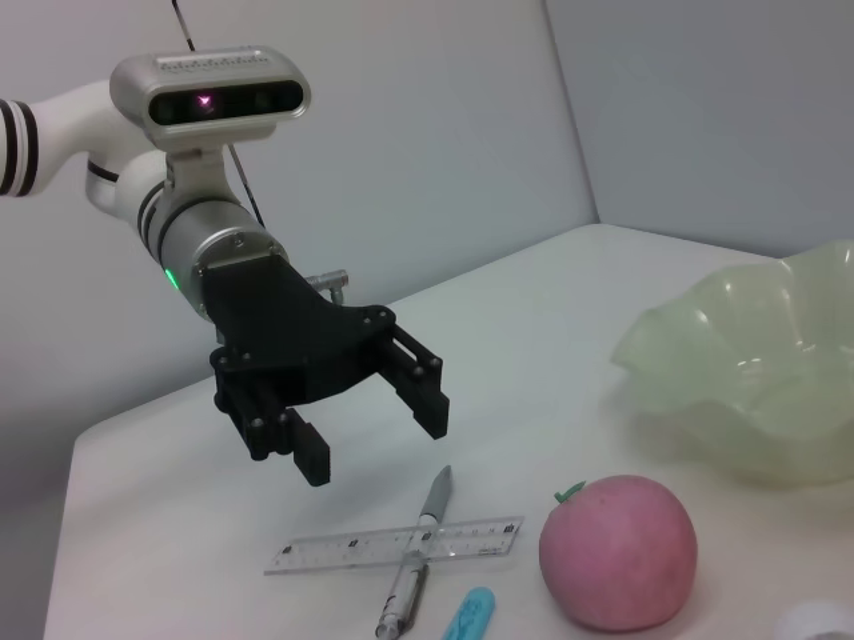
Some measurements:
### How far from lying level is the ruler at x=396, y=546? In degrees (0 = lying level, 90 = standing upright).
5 deg

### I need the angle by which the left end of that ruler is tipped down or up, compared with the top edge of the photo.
6 deg down

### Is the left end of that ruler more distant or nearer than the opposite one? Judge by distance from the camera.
More distant

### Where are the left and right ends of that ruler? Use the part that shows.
x=264, y=560 and x=524, y=533

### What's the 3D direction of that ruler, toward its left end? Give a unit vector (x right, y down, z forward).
[-0.87, 0.21, 0.45]

